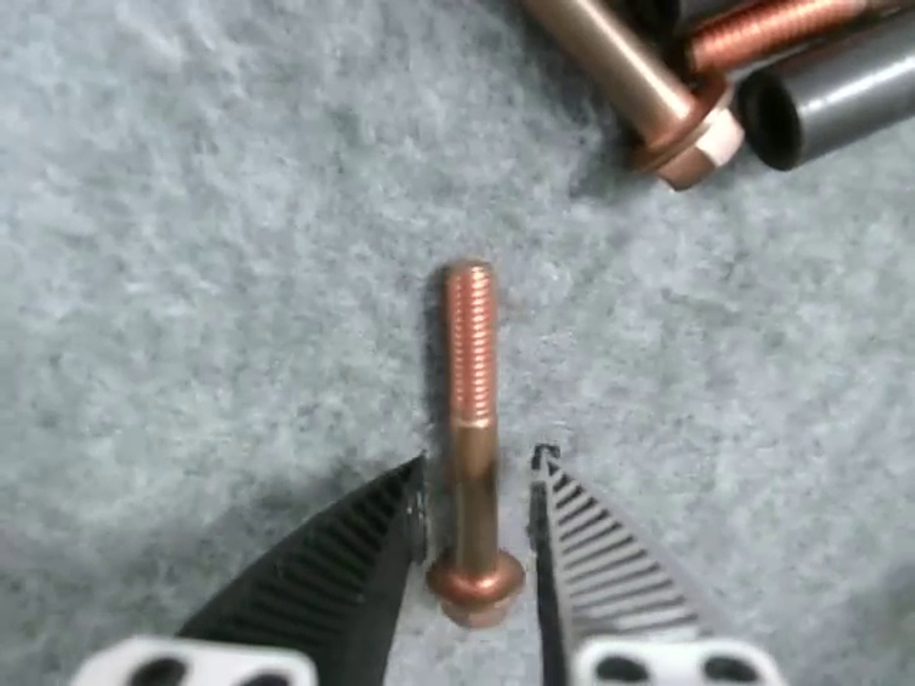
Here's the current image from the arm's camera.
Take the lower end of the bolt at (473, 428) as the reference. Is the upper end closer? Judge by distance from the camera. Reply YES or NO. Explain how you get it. Ends: upper (470, 262); lower (476, 608)
Axis, lower to upper (right, down, forward): (-0.02, -0.96, -0.27)
Result: YES
